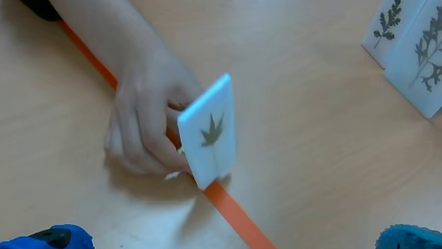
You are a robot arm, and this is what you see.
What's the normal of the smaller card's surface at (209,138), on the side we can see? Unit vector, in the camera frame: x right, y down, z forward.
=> x=0.77, y=0.37, z=-0.52
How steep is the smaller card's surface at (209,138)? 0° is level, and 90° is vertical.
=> 78°.
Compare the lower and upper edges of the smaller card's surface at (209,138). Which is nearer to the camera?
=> Upper.
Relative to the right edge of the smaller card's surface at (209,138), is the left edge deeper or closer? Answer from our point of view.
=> Closer.
